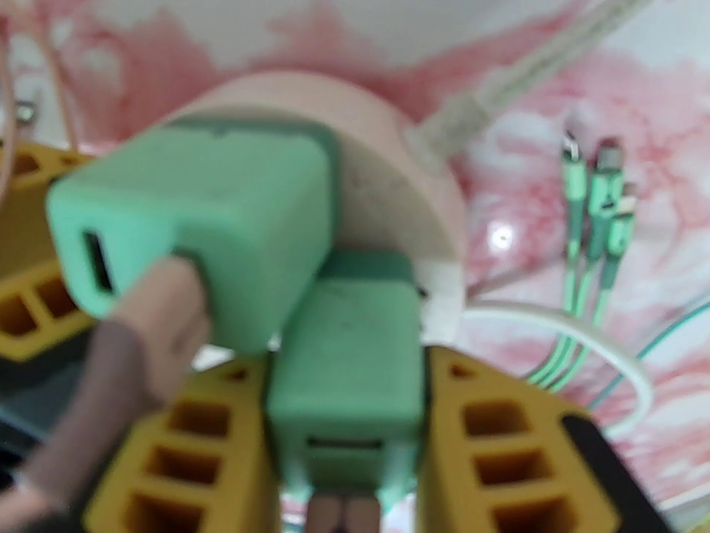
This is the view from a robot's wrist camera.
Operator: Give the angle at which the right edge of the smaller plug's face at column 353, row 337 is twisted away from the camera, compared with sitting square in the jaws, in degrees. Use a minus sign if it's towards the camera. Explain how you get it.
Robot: Normal (right, down, forward): x=0.03, y=-0.79, z=-0.61
Line between the fingertips: x=1.00, y=-0.01, z=0.00
Result: 2
